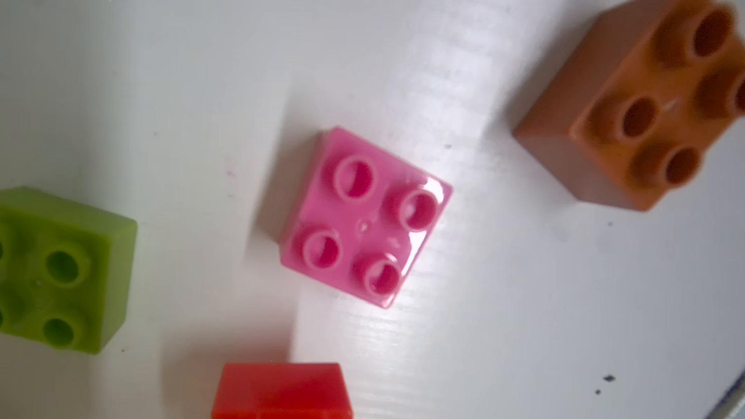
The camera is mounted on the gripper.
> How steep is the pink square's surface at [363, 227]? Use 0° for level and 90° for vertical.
4°
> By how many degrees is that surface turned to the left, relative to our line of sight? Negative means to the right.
-12
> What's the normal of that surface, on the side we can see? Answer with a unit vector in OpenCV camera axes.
[0.22, 0.12, -0.97]
